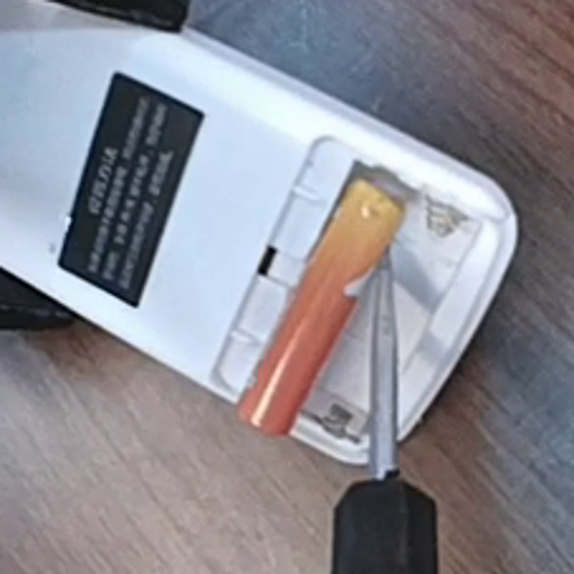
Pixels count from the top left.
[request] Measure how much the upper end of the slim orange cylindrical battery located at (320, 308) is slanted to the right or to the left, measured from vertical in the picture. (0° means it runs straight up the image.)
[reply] right by 26°
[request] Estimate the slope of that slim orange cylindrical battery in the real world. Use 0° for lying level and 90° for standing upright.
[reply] 14°
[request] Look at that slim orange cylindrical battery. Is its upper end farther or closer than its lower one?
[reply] closer
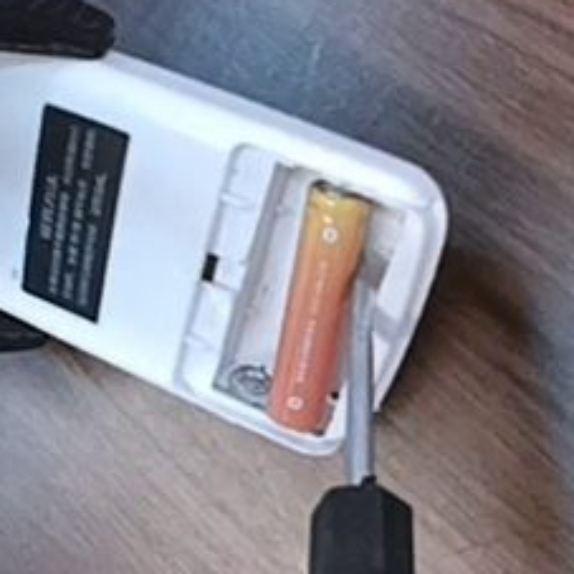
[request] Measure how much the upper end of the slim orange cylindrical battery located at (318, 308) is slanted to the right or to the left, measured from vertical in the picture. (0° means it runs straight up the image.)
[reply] right by 12°
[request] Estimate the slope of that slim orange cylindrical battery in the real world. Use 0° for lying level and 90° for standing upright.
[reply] 24°
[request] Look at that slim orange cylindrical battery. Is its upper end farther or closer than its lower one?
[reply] closer
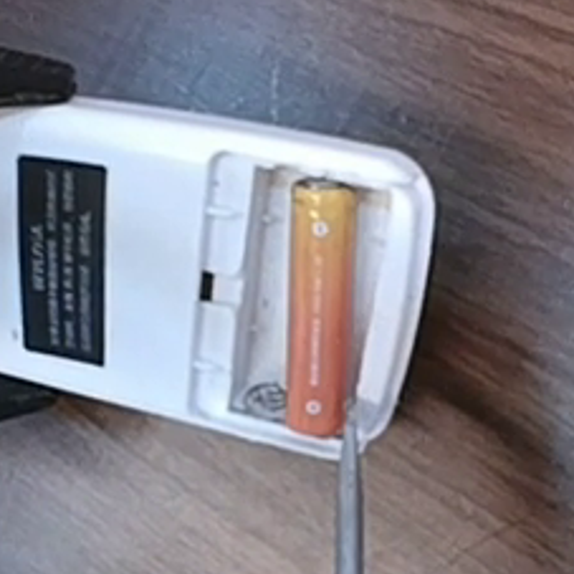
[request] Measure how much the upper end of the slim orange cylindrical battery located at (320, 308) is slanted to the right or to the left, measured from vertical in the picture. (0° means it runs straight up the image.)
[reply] right by 3°
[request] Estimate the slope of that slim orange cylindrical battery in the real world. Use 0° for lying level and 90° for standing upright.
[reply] 23°
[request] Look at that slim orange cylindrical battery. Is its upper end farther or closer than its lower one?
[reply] closer
